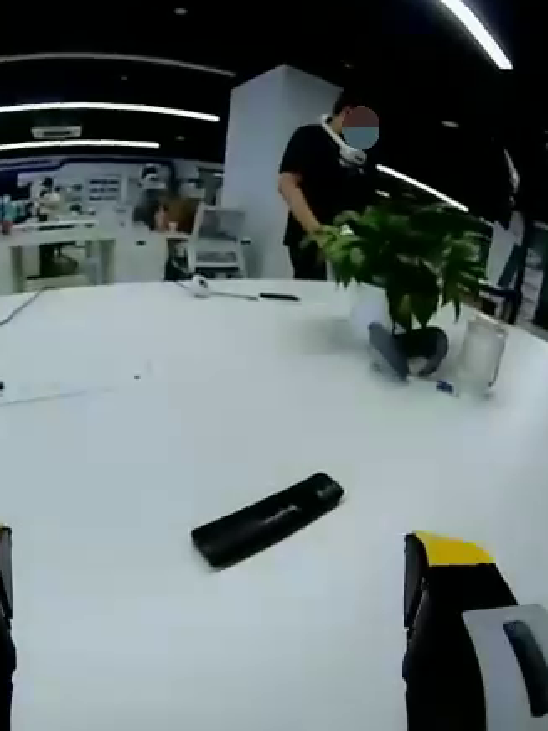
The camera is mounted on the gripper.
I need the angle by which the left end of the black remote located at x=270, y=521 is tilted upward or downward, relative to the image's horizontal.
27° down
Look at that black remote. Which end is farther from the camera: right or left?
right
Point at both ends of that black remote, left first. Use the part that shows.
x=198, y=554 and x=338, y=483
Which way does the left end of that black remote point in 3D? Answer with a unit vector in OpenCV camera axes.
(-0.76, 0.18, -0.62)
